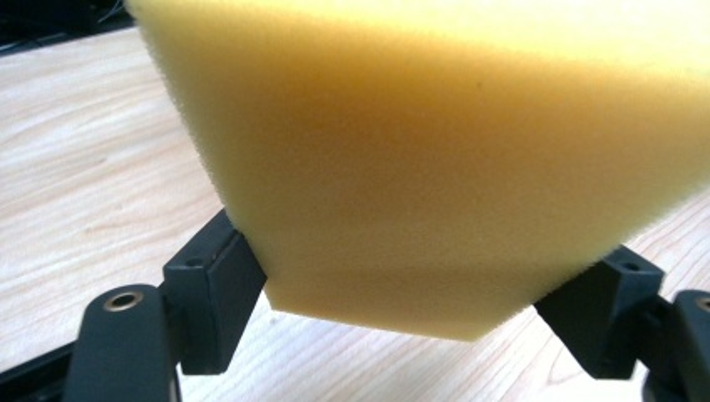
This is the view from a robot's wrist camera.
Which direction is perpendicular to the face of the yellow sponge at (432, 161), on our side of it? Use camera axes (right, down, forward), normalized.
x=-0.15, y=0.81, z=-0.56
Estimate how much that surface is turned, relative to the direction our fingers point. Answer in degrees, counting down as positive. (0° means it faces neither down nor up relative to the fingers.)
38
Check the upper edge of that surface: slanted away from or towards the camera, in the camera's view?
towards the camera
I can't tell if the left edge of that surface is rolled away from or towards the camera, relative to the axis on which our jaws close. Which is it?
away from the camera
